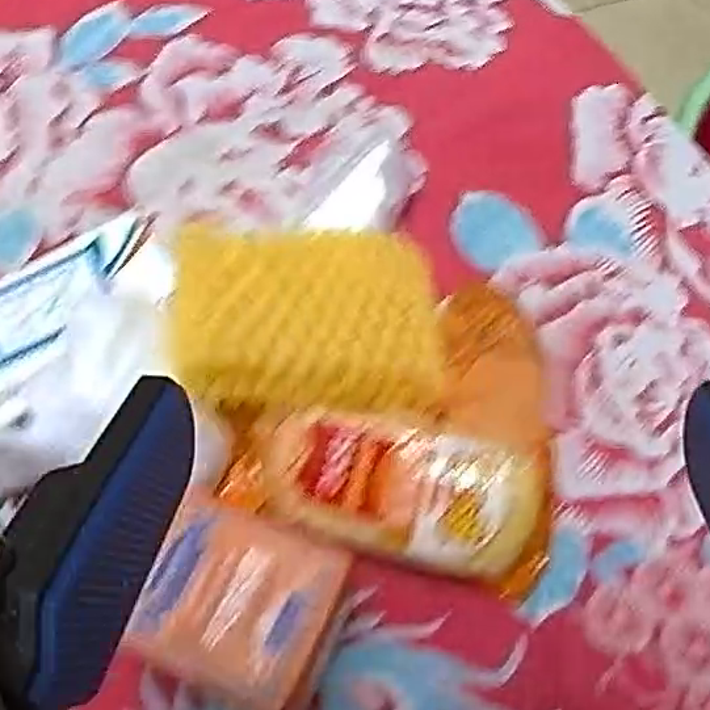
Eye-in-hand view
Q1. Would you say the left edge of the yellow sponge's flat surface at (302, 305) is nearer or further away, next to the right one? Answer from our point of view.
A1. Nearer

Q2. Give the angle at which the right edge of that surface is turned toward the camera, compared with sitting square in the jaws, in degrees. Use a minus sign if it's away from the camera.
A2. -22

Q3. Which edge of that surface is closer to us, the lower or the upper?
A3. Lower

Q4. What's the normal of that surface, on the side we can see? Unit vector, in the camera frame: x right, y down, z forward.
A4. x=0.31, y=-0.50, z=-0.81

